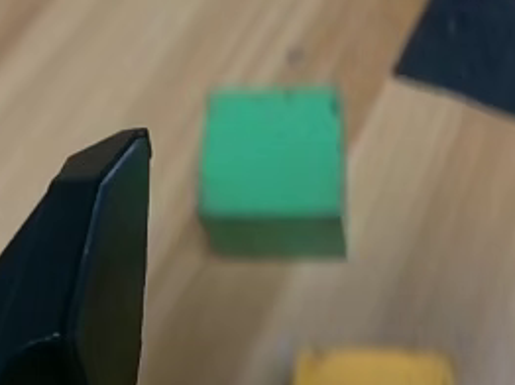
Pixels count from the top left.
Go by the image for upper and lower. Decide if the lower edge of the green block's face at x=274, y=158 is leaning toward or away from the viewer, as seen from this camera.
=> Toward the viewer
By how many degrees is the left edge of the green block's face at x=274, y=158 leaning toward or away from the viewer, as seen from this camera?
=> Away from the viewer by 8 degrees
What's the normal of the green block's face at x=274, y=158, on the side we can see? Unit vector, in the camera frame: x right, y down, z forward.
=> [-0.14, -0.42, -0.90]
